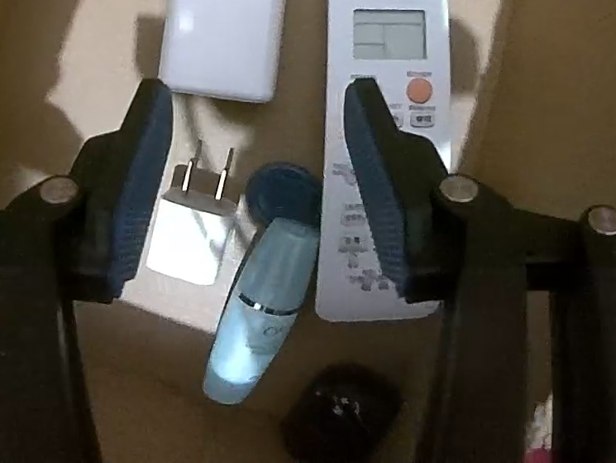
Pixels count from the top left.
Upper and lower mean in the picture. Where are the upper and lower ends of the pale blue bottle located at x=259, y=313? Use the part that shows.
x=299, y=221 and x=217, y=402

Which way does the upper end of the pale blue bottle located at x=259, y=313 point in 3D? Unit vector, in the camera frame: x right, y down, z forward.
x=0.35, y=-0.91, z=-0.23

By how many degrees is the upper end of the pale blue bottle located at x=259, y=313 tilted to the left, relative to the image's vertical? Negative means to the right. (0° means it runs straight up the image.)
-24

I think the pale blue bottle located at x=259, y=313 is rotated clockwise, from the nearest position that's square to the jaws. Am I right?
Yes.

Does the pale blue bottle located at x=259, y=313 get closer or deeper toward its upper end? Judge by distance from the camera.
Closer.

